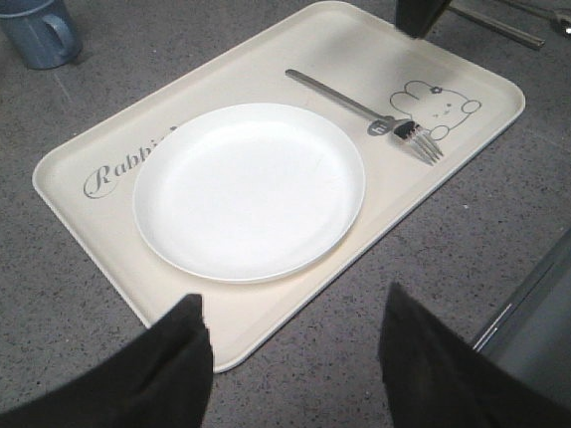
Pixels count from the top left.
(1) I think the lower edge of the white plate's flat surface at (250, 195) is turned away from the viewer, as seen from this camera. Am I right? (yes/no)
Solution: no
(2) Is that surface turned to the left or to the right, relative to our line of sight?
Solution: to the left
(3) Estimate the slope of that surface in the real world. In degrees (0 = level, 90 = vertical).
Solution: 1°
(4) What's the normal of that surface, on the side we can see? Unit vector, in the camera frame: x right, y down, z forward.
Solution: x=-0.09, y=-0.60, z=-0.80
